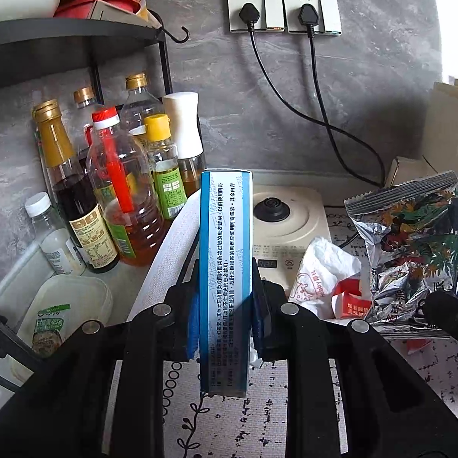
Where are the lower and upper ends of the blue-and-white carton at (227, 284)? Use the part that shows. (224, 397) and (228, 169)
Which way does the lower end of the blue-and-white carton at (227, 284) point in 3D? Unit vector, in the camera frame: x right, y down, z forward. [-0.01, 0.99, -0.10]
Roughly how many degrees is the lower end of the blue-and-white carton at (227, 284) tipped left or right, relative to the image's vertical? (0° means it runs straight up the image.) 1° left
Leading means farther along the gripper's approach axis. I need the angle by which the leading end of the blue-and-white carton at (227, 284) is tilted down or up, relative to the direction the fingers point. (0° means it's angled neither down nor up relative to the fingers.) 63° up
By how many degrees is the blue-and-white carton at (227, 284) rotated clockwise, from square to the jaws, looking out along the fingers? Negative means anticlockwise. 1
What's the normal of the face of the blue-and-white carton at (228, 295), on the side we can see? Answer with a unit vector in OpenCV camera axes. [0.05, -0.10, -0.99]
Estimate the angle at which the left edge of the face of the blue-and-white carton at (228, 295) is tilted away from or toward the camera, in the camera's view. 3° toward the camera
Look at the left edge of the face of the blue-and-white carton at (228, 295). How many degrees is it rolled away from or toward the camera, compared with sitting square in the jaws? 1° toward the camera
